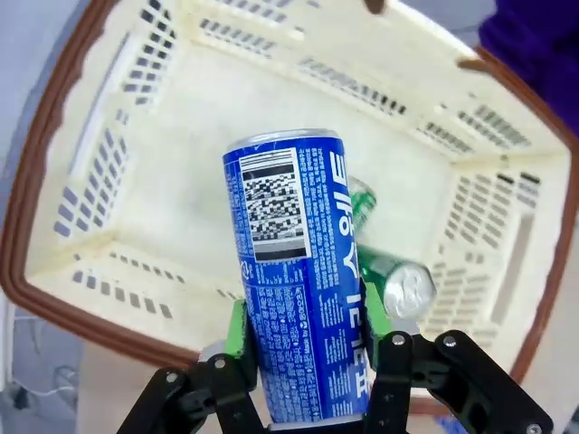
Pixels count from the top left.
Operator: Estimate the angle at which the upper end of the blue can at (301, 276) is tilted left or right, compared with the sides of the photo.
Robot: 7 degrees left
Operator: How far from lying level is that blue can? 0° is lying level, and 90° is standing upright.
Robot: 4 degrees
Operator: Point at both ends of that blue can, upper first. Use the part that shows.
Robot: (282, 131) and (319, 420)
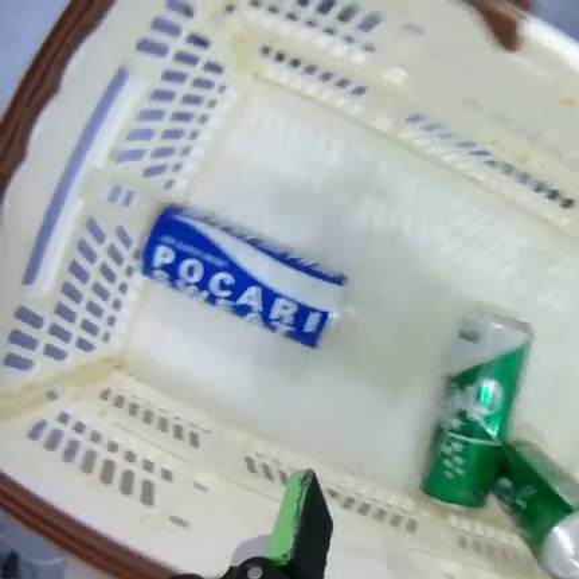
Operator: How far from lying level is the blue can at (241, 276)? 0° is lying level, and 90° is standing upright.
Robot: 5 degrees
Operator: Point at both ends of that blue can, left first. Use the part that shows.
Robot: (148, 233) and (333, 318)
